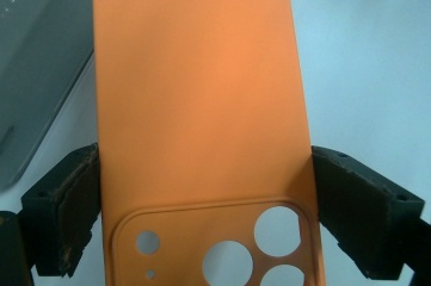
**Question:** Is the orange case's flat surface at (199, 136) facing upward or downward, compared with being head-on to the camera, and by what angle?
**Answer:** 8° up

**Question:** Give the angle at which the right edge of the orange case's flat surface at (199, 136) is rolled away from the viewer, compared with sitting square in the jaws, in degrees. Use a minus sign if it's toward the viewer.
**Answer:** -1

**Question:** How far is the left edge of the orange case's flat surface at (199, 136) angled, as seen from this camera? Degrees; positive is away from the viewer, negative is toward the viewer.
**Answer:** -3

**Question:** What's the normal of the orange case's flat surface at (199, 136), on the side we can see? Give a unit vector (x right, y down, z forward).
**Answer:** (0.12, -0.11, -0.99)

